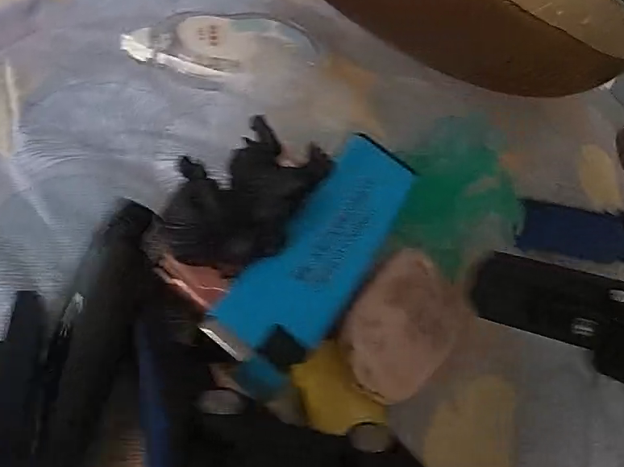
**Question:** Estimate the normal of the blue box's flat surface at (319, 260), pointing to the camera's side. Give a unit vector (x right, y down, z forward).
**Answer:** x=0.38, y=-0.50, z=-0.78

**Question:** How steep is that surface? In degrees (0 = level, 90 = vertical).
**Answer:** 2°

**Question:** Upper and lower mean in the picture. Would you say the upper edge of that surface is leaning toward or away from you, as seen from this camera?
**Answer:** Away

